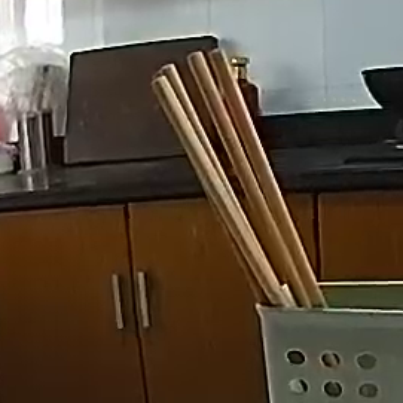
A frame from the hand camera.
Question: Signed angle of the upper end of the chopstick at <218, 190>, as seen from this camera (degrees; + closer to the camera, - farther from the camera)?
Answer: 15

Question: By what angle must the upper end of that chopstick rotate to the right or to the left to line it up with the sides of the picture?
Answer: turn it 27 degrees right

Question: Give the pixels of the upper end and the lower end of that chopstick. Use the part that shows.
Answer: <158, 69> and <281, 310>

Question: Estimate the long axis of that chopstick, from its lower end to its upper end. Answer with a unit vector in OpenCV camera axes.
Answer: x=-0.46, y=-0.85, z=-0.25

